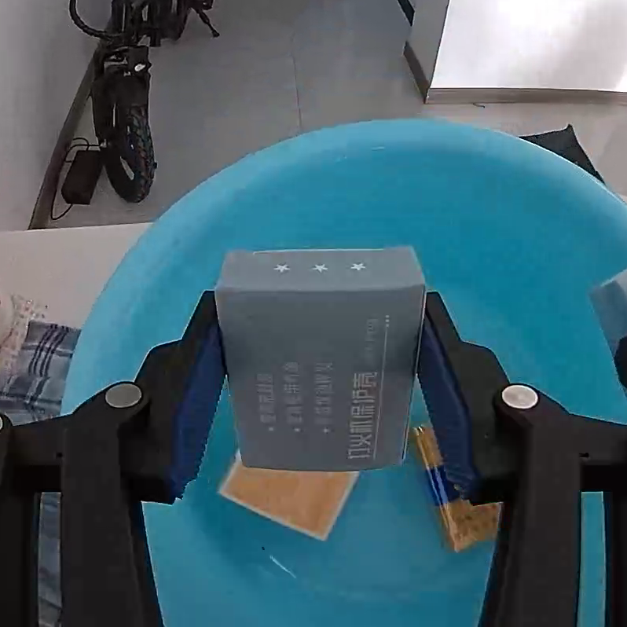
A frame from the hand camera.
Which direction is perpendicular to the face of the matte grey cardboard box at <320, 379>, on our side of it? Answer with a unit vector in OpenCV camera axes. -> (0.01, 0.51, -0.86)
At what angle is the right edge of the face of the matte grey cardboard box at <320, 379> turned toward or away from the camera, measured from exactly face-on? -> 2 degrees away from the camera
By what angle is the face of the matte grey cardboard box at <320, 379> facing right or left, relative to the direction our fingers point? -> 1 degree right
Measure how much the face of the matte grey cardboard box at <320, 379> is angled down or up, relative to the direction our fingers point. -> 0 degrees
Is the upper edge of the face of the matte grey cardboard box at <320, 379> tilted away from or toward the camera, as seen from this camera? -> toward the camera
